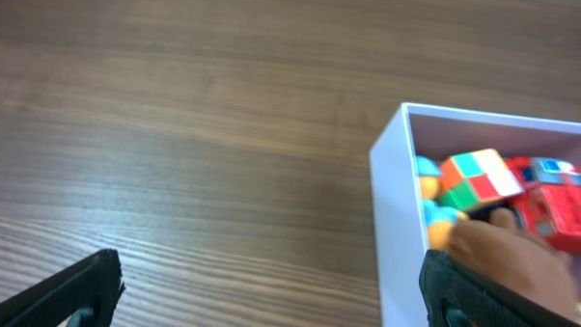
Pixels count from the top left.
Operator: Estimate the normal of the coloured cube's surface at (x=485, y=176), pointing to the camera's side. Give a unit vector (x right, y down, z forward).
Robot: [0.09, -0.46, -0.88]
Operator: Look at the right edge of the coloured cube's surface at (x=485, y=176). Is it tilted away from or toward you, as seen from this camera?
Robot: away
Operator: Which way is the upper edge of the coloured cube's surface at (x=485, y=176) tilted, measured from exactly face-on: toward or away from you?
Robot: away
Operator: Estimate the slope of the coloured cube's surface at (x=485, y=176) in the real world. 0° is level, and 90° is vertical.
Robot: 2 degrees
